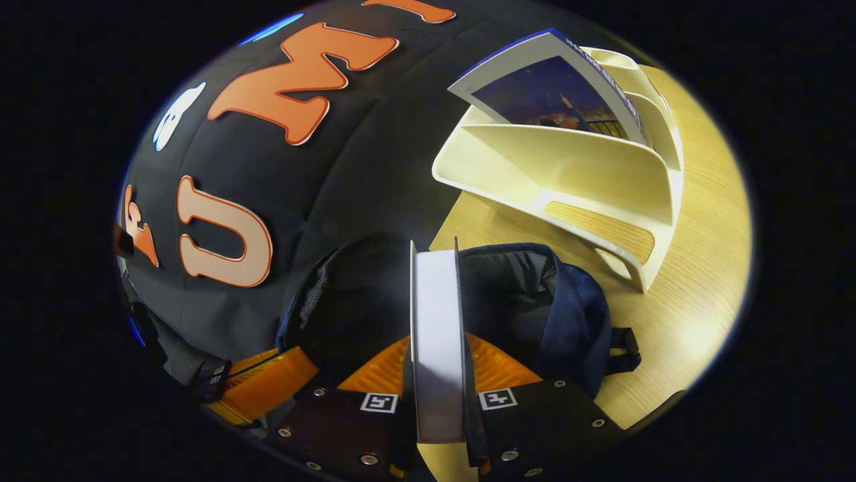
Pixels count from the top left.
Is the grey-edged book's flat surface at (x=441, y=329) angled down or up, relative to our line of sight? up
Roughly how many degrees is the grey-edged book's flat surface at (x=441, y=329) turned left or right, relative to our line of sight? left by 6 degrees
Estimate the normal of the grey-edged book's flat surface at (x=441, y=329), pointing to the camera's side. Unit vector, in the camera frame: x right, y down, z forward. x=-0.15, y=-0.58, z=-0.80
